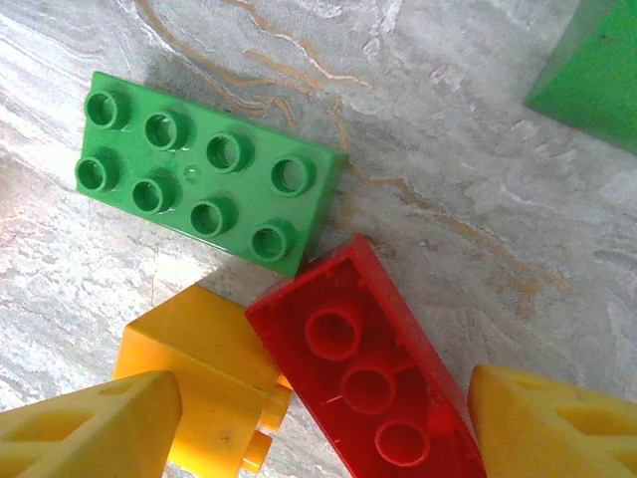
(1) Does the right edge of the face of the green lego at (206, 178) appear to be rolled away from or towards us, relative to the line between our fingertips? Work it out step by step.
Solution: Normal (right, down, forward): (-0.20, 0.18, -0.96)
Line between the fingertips: (1.00, -0.02, -0.01)
Result: Towards.
